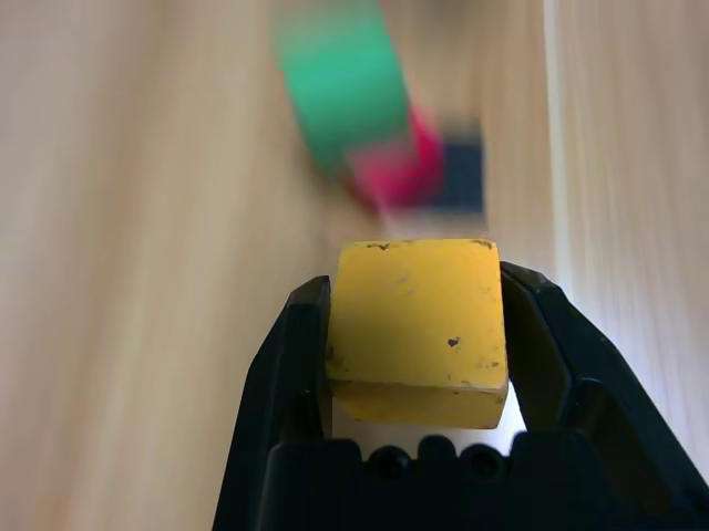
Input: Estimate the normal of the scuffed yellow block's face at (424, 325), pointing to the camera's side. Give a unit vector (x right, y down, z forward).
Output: (-0.18, -0.50, -0.85)
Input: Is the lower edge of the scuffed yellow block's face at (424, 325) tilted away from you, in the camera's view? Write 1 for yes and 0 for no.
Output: 0
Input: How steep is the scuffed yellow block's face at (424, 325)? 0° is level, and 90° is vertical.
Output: 13 deg
